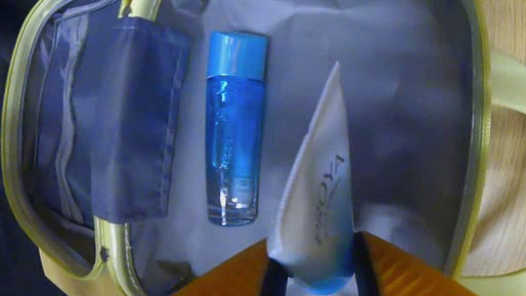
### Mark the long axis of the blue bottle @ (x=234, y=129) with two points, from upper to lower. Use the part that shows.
(x=241, y=32) and (x=232, y=226)

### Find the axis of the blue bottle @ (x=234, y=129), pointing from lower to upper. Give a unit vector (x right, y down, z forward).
[0.04, -0.99, -0.12]

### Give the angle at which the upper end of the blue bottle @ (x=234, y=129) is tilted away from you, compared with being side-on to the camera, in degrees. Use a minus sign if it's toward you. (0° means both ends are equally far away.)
-4

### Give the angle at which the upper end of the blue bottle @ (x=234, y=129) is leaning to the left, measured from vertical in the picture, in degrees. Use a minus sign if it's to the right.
-3

